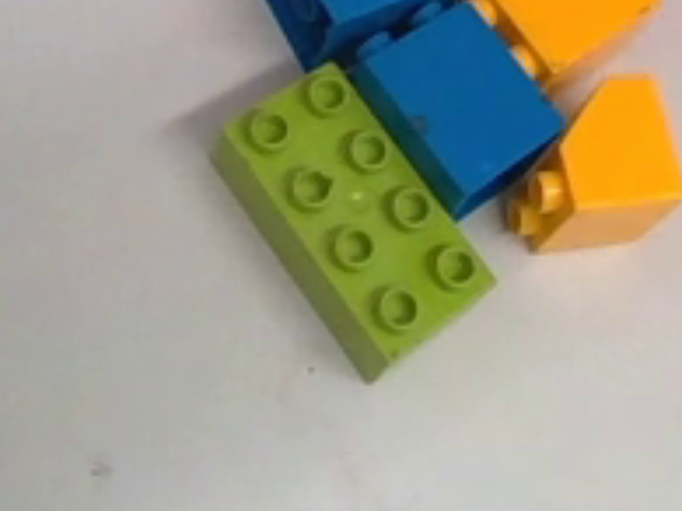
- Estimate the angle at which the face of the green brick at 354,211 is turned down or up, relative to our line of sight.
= up by 14°
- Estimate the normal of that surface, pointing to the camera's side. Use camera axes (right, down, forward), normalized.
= x=0.10, y=-0.21, z=-0.97
